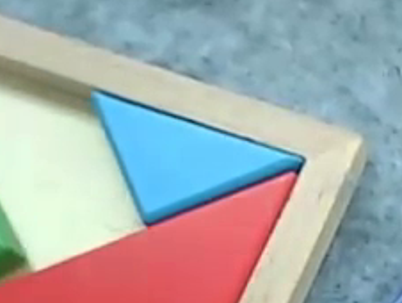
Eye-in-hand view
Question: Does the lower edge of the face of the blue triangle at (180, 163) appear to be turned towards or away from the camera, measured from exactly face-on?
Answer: Towards the camera.

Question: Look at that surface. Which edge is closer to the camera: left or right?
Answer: The right edge.

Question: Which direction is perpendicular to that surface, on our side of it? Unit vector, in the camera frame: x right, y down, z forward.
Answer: [-0.27, -0.52, -0.81]

